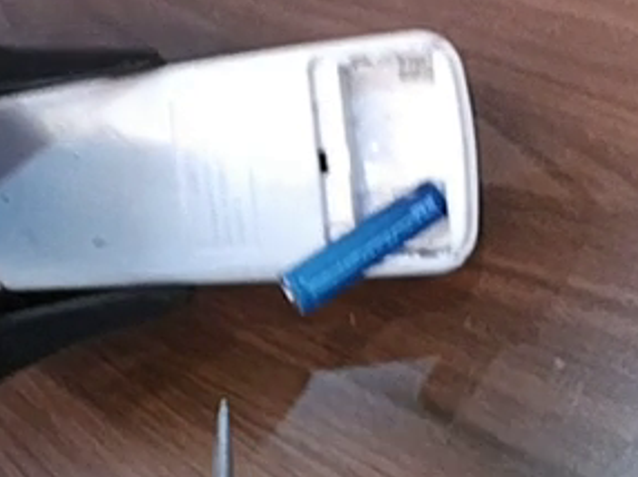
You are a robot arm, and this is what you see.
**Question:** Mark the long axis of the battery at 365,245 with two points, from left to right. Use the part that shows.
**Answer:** 290,300 and 440,190

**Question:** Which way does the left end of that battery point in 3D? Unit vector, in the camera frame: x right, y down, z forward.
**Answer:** [-0.79, 0.56, -0.26]

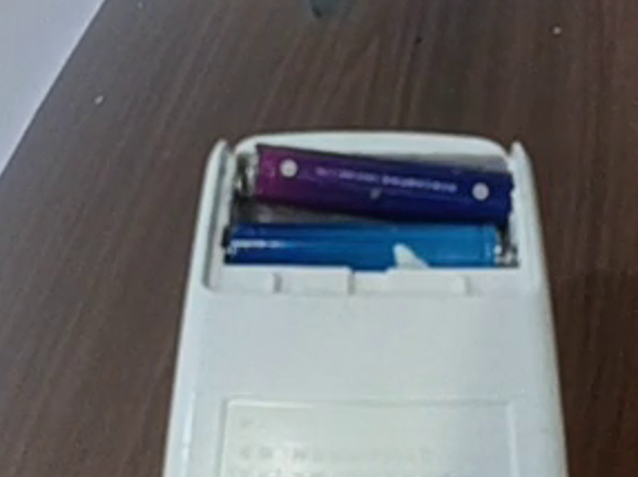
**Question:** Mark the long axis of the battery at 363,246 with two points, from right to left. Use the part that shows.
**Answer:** 500,248 and 226,243

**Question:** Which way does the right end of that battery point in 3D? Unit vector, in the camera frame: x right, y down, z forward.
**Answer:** [1.00, 0.02, -0.04]

